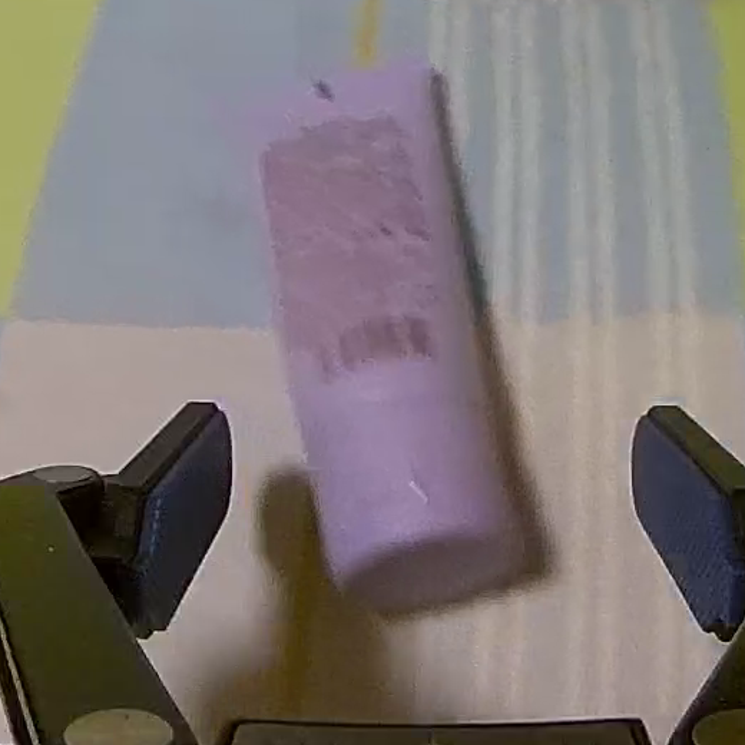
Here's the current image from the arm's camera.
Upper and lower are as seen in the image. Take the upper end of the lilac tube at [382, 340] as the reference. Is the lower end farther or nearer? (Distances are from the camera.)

Nearer

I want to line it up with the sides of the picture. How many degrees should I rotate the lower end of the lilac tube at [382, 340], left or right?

Turn it 10 degrees left

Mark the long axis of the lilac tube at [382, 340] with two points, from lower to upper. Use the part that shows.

[430, 605] and [338, 74]

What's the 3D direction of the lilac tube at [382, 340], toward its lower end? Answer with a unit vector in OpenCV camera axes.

x=0.12, y=0.78, z=-0.62

